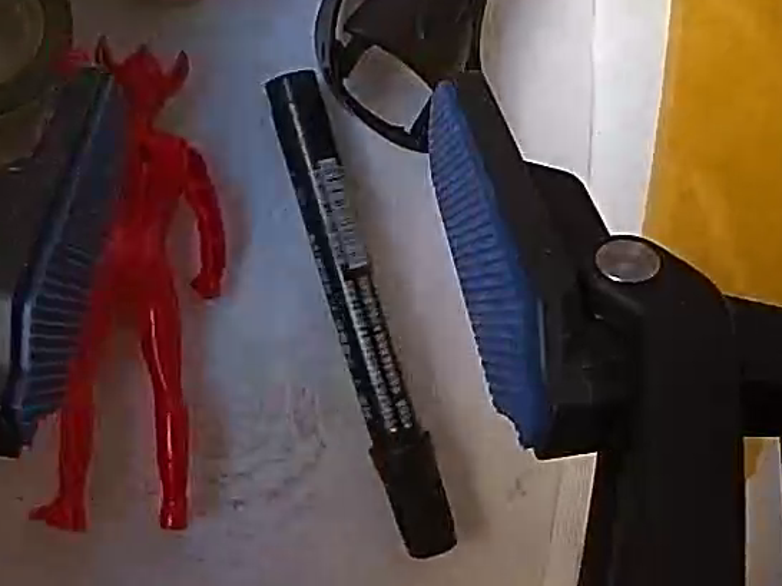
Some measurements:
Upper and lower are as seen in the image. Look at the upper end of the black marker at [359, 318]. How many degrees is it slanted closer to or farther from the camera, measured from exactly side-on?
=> 8° closer
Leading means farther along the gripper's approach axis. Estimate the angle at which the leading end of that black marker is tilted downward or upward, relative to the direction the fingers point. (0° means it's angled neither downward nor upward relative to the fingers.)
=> 51° up
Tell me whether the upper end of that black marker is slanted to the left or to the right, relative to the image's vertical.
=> left
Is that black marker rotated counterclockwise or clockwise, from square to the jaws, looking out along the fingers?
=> CCW
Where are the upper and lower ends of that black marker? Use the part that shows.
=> [286, 73] and [433, 557]
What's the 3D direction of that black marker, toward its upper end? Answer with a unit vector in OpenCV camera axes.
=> (-0.29, -0.95, -0.11)
